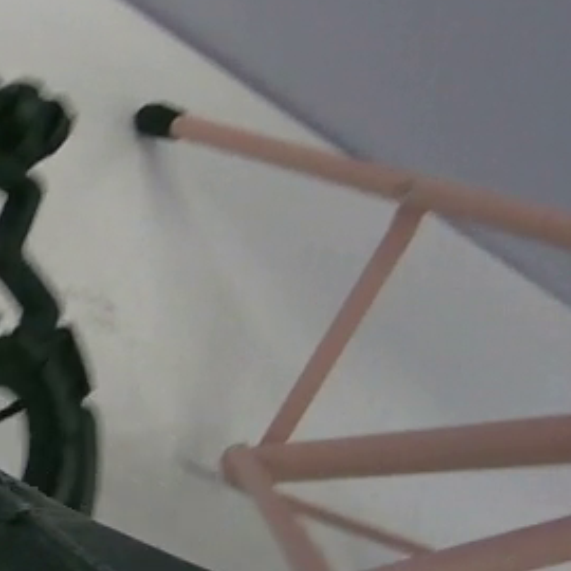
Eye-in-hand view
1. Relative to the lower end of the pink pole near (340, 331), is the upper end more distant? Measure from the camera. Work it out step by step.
Ends: upper (417, 206); lower (269, 446)
Axis, lower to upper (right, down, forward): (0.42, -0.90, -0.14)
Result: nope
